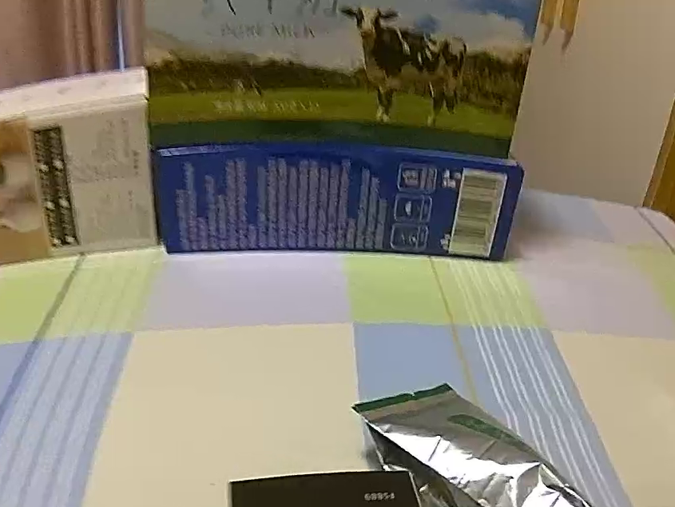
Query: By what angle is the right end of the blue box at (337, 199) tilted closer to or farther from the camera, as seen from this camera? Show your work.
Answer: Ends: right (520, 213); left (153, 204)
Axis, left to right (right, down, forward): x=1.00, y=0.02, z=0.09
Result: farther by 5 degrees
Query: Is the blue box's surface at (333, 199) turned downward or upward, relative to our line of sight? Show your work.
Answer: Normal (right, down, forward): x=0.07, y=0.45, z=-0.89
Result: down
